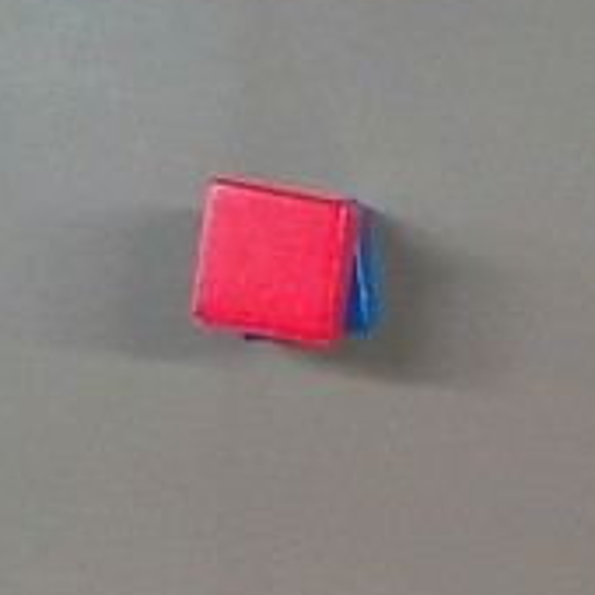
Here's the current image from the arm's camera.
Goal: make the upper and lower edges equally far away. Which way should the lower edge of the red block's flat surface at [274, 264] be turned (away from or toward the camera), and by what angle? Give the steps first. Normal (right, down, forward): [-0.15, 0.04, -0.99]
Result: Turn it toward the camera by 1 degree.
